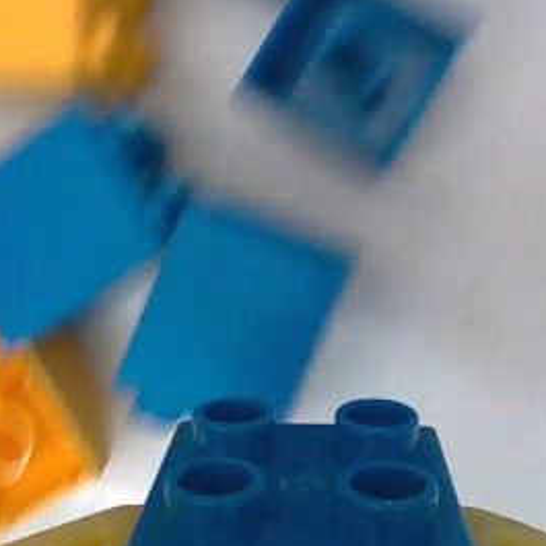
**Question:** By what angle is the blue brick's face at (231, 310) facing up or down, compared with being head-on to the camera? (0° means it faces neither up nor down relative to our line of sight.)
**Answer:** down by 7°

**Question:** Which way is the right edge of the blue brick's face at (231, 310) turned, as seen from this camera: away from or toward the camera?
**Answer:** toward the camera

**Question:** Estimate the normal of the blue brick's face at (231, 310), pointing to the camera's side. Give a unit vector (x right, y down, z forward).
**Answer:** [-0.19, 0.08, -0.98]

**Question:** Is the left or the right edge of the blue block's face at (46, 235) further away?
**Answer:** the left edge

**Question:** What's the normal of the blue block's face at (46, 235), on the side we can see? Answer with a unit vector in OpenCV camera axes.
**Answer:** [-0.19, 0.07, -0.98]

